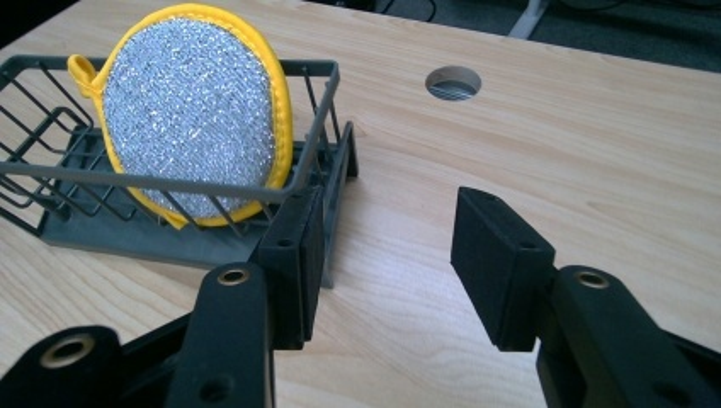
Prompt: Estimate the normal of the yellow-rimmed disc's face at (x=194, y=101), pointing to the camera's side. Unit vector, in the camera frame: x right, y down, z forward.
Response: x=-0.20, y=0.10, z=-0.97

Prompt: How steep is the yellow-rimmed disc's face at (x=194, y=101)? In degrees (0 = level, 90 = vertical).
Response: 40°

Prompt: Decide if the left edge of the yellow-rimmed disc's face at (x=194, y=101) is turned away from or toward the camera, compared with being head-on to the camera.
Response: away

